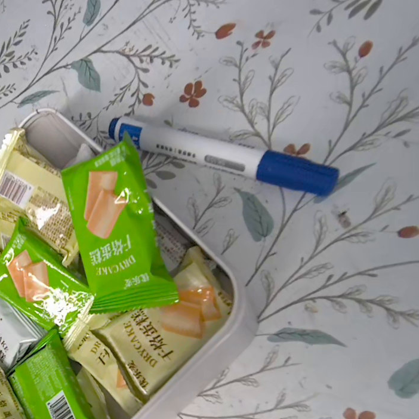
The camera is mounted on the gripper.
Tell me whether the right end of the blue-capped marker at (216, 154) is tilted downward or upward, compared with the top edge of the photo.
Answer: Down.
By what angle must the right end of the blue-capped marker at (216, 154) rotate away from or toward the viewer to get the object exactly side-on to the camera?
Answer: Turn it away from the viewer by 23 degrees.
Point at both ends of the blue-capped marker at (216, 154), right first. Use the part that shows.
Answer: (335, 185) and (109, 125)
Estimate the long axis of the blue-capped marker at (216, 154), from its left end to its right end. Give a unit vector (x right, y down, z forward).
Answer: x=0.88, y=0.32, z=-0.34
